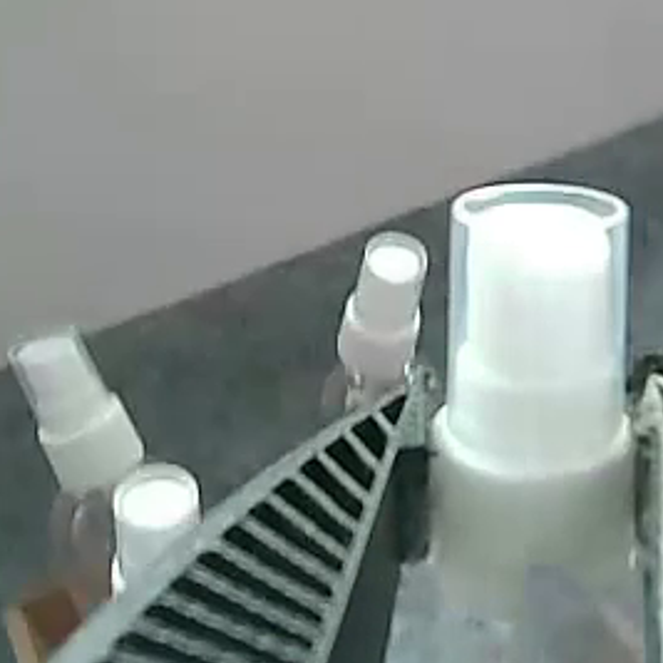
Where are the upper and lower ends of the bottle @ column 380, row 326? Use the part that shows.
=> column 401, row 233 and column 359, row 420
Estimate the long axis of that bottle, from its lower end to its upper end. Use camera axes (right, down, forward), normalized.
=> (0.13, -0.73, -0.67)
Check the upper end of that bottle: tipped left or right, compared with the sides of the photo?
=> Right
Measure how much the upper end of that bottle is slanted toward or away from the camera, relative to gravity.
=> 3° toward
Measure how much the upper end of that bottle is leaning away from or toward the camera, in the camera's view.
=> 42° toward
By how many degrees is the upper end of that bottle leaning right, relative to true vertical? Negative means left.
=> 14
